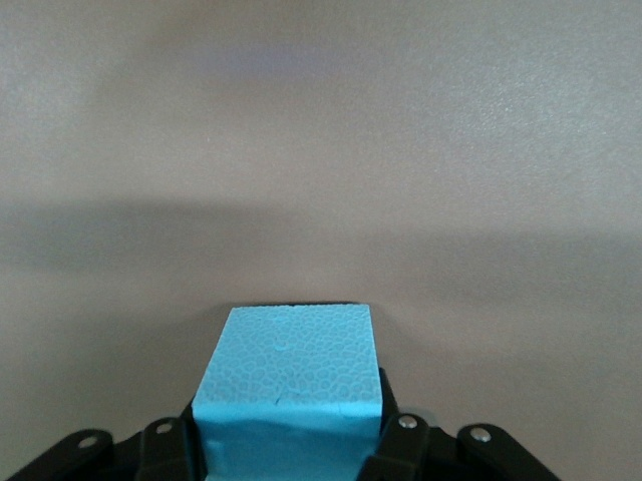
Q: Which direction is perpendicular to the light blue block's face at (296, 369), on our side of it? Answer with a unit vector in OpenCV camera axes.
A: x=-0.03, y=-0.94, z=-0.35
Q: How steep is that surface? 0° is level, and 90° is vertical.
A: 80 degrees
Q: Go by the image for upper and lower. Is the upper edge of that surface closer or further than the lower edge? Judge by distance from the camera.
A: further
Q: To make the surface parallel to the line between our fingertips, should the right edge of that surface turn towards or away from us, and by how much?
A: turn it 1 degree away from us
